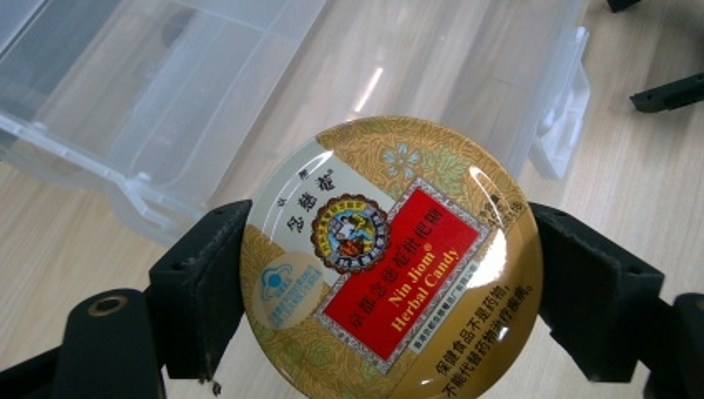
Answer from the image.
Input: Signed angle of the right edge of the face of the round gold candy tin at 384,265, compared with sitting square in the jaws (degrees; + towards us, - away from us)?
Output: 1
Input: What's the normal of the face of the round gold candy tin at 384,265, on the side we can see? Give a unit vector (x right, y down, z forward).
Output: x=-0.02, y=-0.07, z=-1.00
